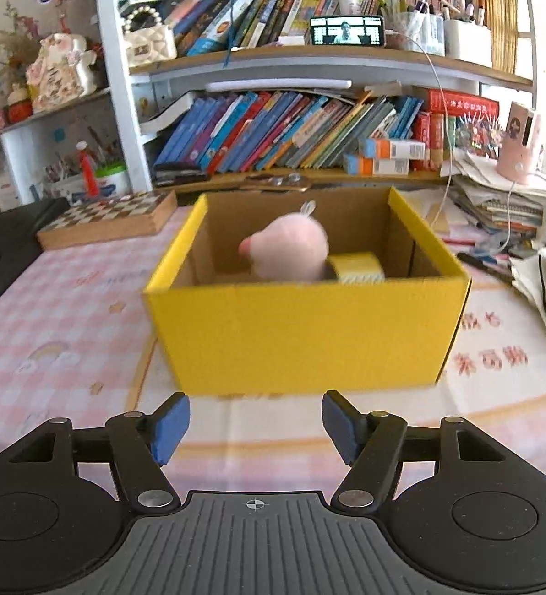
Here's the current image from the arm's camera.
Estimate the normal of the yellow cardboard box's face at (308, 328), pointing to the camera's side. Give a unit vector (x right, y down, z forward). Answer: (-0.02, 0.59, -0.81)
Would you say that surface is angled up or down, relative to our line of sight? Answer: down
